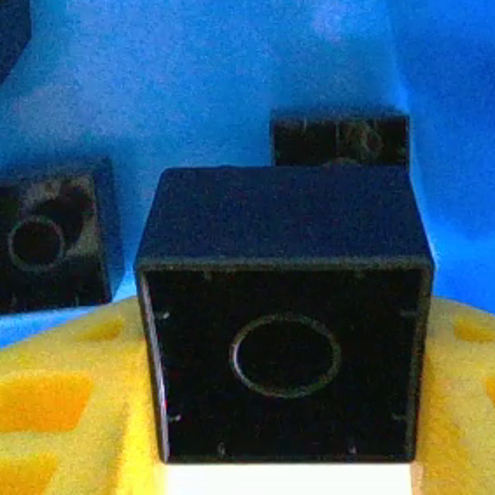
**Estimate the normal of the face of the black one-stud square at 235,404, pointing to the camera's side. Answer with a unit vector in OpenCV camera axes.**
[-0.05, 0.54, -0.84]

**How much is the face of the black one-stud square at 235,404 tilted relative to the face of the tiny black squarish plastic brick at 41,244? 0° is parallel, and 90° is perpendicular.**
16°.

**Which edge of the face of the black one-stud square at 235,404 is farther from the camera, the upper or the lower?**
The lower edge.

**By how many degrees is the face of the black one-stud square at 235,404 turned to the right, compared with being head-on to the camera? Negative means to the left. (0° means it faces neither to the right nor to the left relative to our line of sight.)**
-5

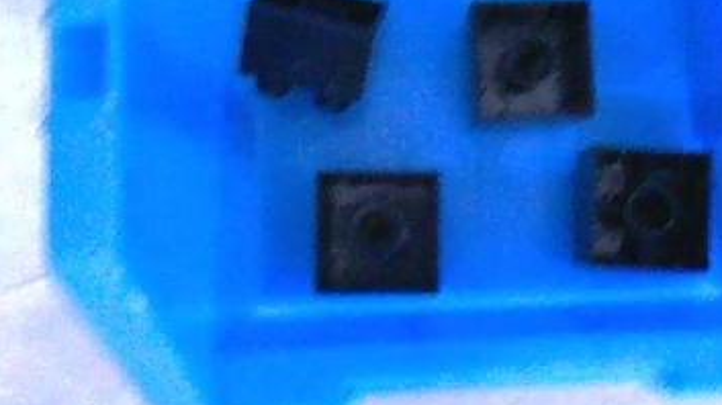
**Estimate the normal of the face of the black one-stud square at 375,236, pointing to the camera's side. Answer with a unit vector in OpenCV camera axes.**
[-0.02, -0.06, -1.00]

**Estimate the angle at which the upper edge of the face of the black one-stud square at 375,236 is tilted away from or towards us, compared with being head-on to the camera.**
Away from us by 1°.

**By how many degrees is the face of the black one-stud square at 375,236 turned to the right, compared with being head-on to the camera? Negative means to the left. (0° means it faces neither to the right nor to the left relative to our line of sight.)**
0

